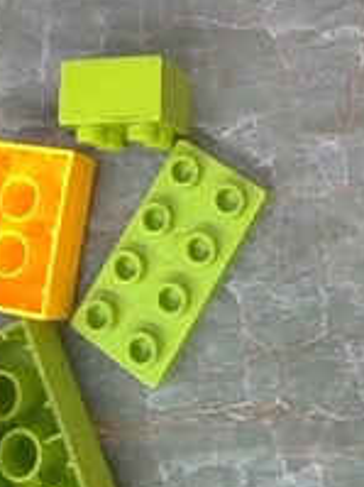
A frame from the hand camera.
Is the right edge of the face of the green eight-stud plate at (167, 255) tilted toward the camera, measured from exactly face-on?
Yes.
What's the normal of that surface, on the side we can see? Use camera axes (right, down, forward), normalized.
[-0.28, -0.06, -0.96]
